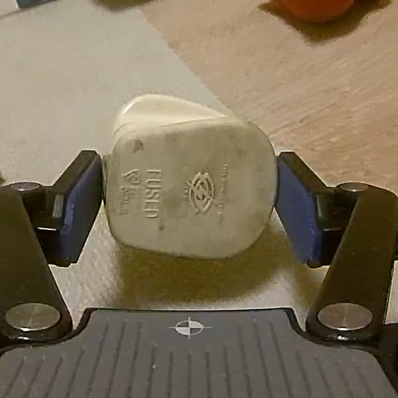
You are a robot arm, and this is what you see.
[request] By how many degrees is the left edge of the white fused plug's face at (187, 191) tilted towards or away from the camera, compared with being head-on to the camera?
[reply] 4 deg towards the camera.
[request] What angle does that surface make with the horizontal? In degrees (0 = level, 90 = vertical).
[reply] 54 deg.
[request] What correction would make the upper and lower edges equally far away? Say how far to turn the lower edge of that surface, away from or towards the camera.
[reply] Turn it 20 deg towards the camera.
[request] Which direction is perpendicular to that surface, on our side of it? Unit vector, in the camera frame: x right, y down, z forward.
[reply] (0.08, 0.36, -0.93)
